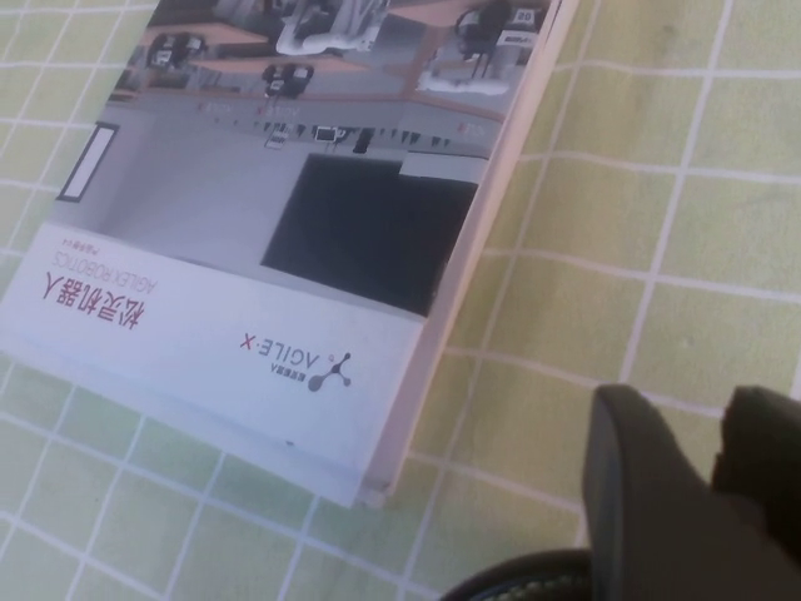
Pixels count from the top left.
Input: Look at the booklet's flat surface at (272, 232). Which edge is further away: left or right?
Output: left
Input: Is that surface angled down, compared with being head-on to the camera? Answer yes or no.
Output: no
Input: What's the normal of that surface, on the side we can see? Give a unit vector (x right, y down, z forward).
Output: [-0.42, -0.38, -0.82]
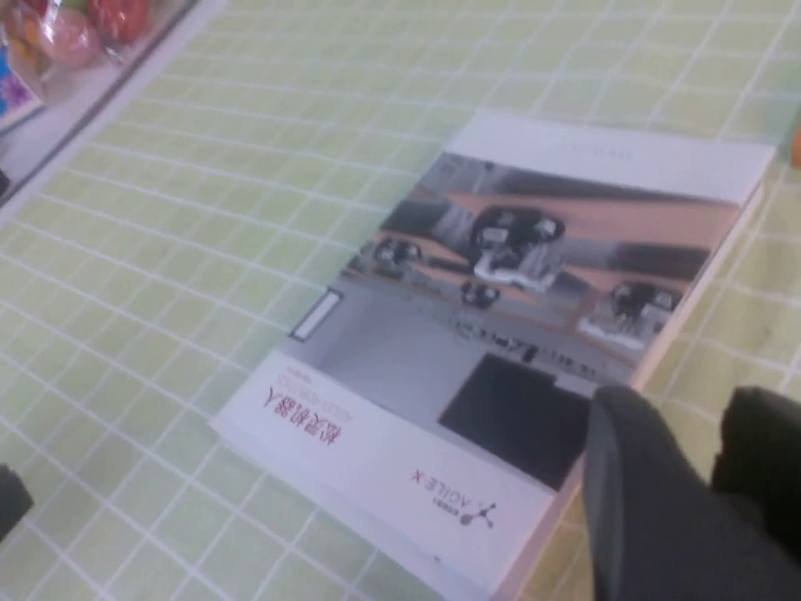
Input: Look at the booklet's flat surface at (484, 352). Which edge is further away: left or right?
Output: left
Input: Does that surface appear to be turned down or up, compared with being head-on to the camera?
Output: up
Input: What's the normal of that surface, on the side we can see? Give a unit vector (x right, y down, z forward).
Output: [-0.36, -0.64, -0.68]
